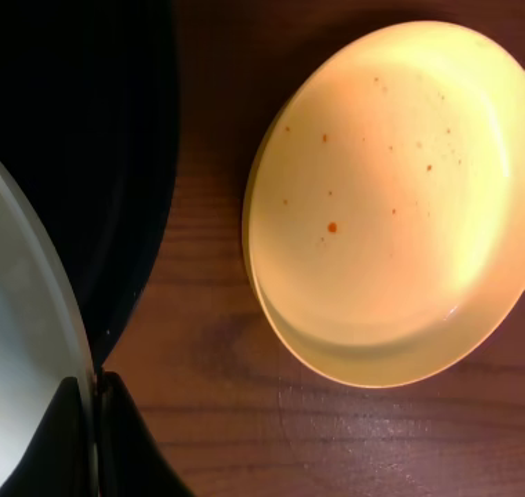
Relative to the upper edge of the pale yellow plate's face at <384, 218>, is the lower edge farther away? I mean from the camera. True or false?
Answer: True.
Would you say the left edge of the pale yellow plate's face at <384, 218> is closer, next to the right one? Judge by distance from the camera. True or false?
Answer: True.
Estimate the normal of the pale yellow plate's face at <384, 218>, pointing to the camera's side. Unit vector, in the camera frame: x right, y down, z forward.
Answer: x=0.55, y=0.16, z=-0.82
